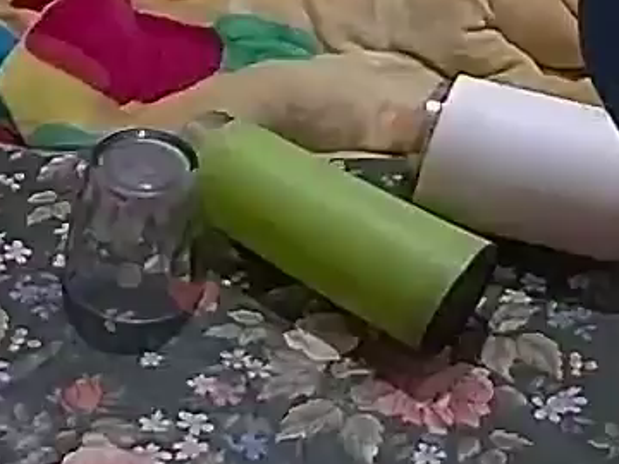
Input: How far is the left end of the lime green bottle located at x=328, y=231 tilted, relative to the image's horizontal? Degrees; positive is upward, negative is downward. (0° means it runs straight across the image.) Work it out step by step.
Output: Ends: left x=190, y=140; right x=469, y=316
Result: 32
